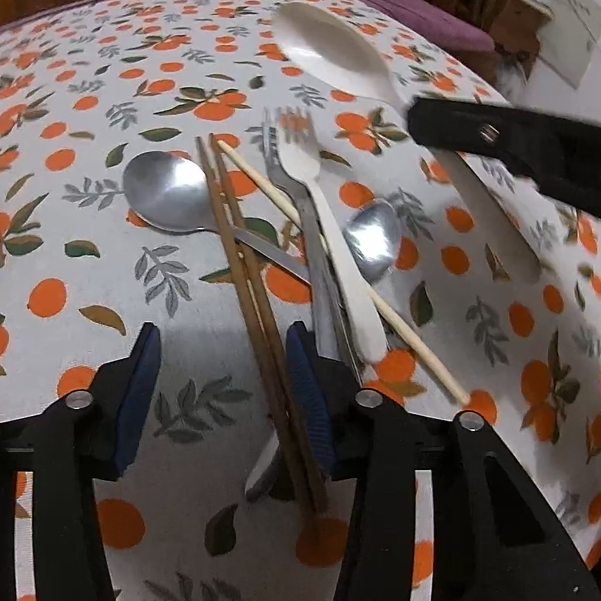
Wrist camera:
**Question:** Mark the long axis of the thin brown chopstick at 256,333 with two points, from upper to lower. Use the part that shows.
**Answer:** 197,137 and 312,526

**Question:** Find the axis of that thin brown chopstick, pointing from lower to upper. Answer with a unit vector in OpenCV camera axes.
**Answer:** (-0.33, -0.88, 0.35)

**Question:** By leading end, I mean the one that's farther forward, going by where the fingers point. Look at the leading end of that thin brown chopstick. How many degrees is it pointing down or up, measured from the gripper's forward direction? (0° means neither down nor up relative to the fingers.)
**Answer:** 40 deg up

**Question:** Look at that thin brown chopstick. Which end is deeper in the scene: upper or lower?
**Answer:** The upper end

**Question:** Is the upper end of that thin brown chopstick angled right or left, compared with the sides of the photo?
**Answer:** Left

